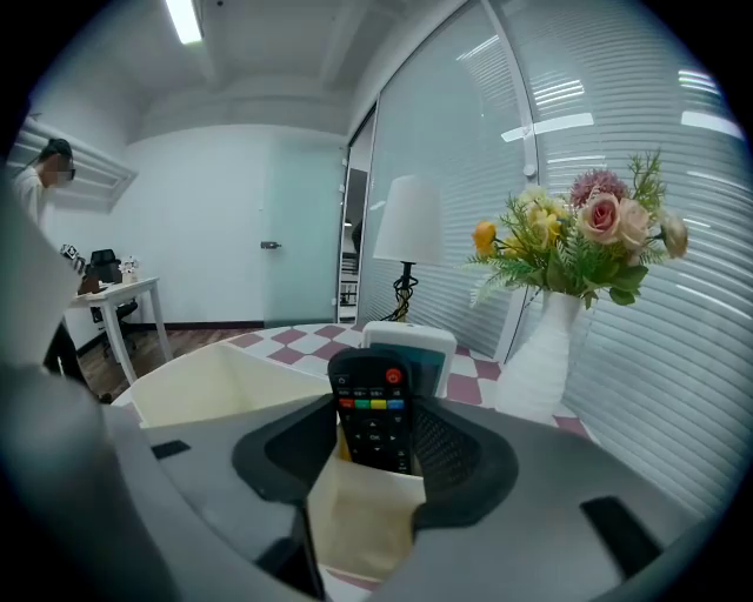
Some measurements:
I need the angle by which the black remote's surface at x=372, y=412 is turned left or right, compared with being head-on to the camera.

10 degrees left

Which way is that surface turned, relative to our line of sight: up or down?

down

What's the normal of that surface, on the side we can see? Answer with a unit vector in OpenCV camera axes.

[-0.12, 0.10, -0.99]

